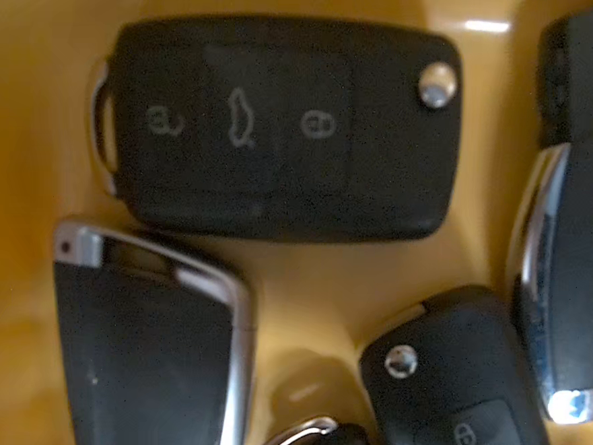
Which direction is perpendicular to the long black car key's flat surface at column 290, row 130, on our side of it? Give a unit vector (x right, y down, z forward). x=0.05, y=-0.09, z=-0.99
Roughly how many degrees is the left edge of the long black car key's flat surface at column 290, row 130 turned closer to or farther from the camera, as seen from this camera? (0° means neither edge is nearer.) 3 degrees closer to the camera.
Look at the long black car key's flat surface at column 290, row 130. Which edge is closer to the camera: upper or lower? The lower edge.
